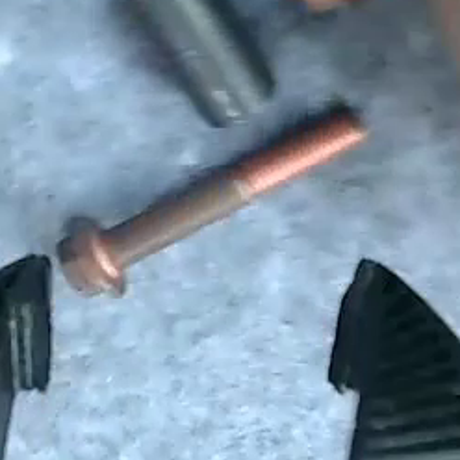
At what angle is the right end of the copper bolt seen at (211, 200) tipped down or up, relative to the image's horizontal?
29 degrees up

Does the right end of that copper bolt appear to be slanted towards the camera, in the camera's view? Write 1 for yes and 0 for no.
1

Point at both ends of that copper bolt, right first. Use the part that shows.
(359, 119) and (67, 279)

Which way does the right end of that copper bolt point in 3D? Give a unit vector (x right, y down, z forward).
x=0.87, y=-0.47, z=-0.15

